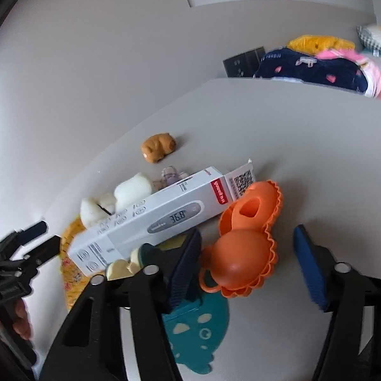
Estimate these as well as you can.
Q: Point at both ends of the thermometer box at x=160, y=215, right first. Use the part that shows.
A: x=254, y=169 and x=71, y=261
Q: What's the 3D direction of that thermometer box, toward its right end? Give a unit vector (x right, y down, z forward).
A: x=0.90, y=-0.43, z=0.08
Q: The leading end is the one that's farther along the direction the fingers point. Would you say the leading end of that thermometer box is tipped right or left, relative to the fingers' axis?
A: right
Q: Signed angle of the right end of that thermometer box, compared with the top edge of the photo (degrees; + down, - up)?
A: -27
